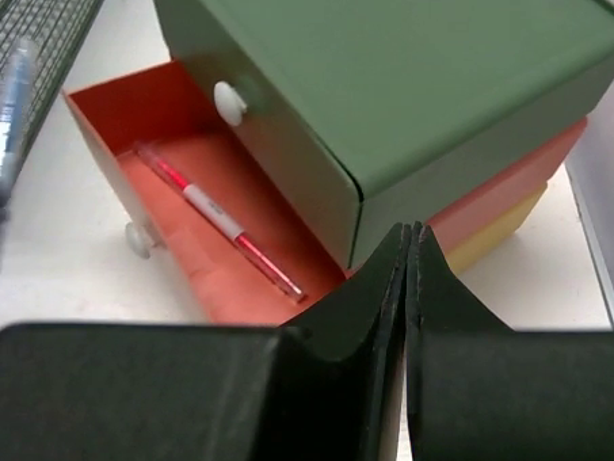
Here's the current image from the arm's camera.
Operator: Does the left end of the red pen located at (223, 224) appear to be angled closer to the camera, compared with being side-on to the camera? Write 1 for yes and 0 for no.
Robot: 0
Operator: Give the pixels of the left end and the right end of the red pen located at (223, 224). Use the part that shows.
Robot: (138, 143) and (303, 298)
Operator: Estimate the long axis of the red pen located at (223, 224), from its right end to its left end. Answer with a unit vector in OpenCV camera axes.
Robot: [-0.68, -0.62, 0.38]
